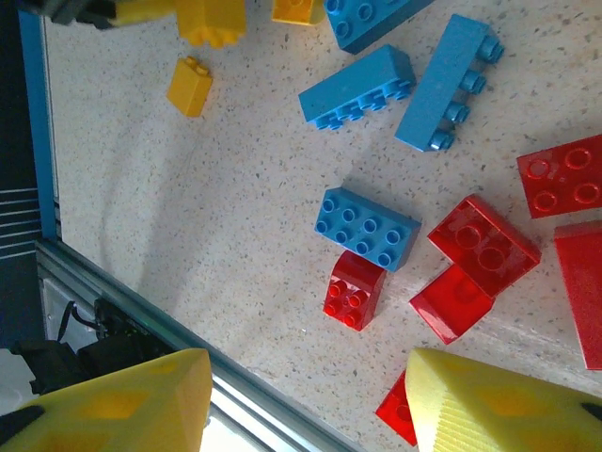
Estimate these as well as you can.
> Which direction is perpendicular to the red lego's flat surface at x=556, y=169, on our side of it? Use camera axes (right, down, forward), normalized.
x=-0.61, y=0.16, z=-0.77
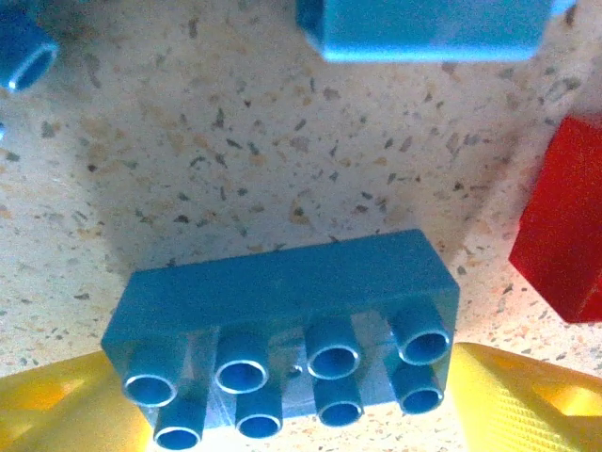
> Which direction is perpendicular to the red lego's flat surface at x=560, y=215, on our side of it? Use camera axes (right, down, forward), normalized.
x=-1.00, y=-0.04, z=-0.04
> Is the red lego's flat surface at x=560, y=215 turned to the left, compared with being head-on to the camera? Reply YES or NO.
YES
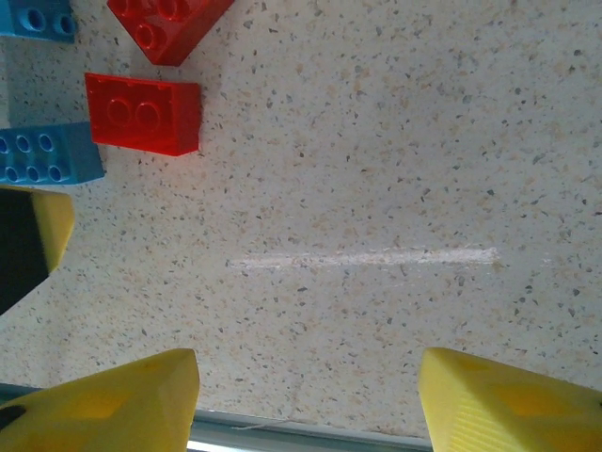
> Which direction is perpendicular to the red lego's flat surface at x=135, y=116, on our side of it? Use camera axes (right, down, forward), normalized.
x=-0.29, y=0.30, z=-0.91
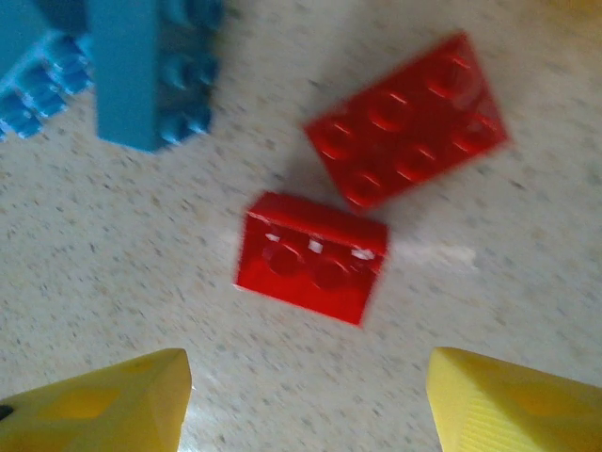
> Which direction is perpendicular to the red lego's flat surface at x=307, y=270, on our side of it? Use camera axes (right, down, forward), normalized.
x=-0.22, y=0.38, z=-0.90
